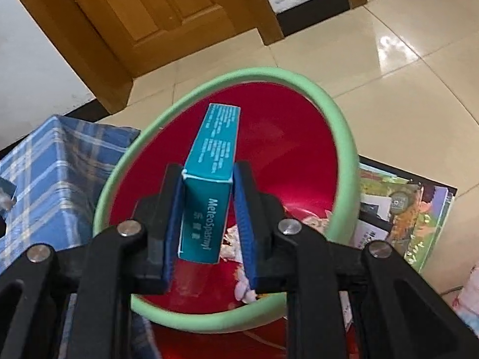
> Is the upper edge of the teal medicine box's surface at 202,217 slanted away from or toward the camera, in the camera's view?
Toward
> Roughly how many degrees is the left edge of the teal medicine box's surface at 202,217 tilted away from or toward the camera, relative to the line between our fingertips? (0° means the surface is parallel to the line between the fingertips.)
3 degrees away
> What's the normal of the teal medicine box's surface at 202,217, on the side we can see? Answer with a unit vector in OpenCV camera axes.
[0.06, 0.47, -0.88]
